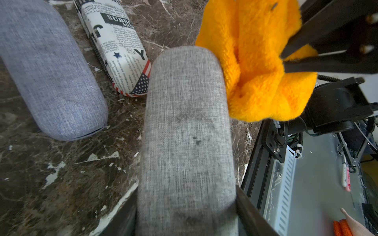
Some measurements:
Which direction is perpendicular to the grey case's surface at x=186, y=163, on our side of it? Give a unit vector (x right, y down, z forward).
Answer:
[0.07, -0.31, -0.95]
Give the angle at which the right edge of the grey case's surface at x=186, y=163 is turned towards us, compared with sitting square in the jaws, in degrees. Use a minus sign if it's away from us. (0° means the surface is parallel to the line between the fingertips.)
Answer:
-3
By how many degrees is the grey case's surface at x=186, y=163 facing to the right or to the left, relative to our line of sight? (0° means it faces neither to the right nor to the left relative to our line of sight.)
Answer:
Right by 3°.
